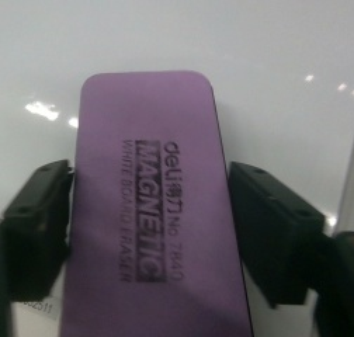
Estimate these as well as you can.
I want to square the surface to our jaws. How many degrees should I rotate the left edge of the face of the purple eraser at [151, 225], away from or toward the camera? Turn it toward the camera by 5°
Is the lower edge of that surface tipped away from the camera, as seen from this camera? No
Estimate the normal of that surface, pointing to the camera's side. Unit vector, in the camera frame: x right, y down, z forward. [0.10, -0.38, -0.92]
